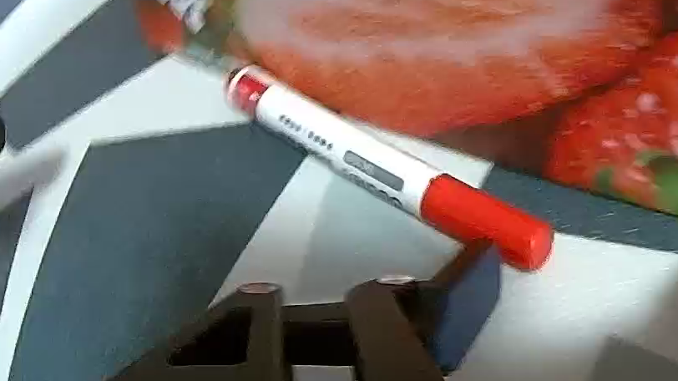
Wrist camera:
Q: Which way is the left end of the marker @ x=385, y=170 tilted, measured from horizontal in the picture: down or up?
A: up
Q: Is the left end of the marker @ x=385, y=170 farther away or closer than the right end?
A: farther away
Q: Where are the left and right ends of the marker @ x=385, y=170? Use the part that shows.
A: x=229, y=77 and x=548, y=256
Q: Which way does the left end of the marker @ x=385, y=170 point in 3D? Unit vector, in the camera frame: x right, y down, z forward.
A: [-0.68, -0.41, 0.60]
